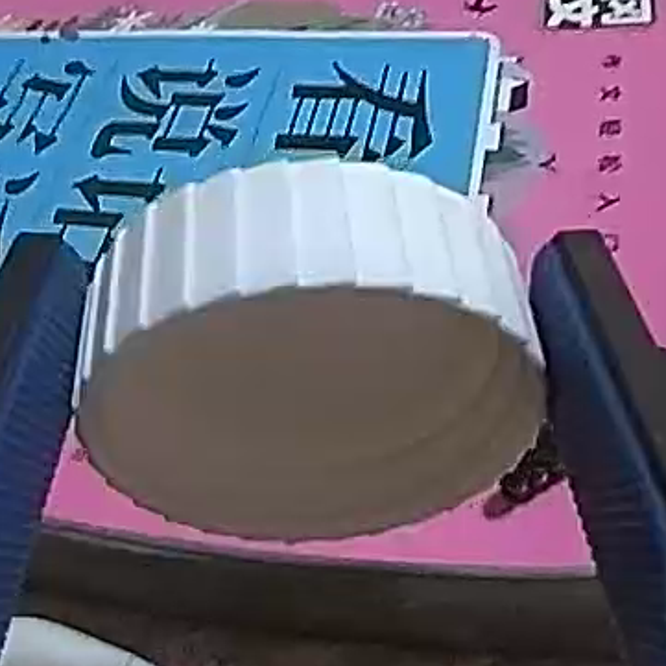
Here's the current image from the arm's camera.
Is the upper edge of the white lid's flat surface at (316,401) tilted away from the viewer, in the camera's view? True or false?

False.

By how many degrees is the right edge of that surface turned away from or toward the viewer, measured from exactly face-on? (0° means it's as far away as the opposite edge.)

Away by 5°.

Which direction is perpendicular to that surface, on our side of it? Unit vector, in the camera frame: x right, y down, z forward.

(0.07, 0.75, -0.65)

